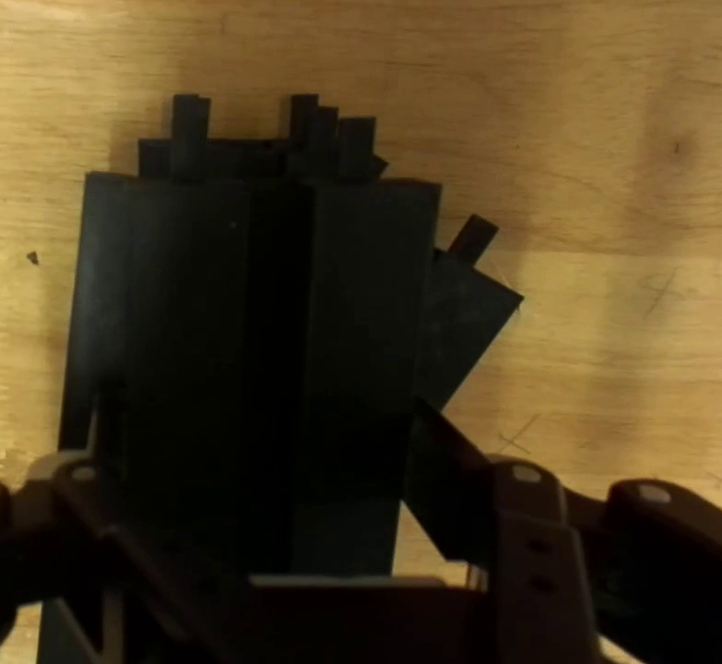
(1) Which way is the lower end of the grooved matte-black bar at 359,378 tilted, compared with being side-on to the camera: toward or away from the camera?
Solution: away
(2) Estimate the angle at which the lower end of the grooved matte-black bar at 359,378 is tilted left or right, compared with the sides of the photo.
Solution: left by 6 degrees
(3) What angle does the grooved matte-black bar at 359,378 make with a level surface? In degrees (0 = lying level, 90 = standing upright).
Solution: 0 degrees
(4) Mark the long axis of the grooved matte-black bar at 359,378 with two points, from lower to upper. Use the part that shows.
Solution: 336,581 and 380,179
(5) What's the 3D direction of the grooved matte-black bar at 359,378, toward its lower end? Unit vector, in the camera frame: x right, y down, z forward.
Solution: (-0.10, 0.96, 0.26)
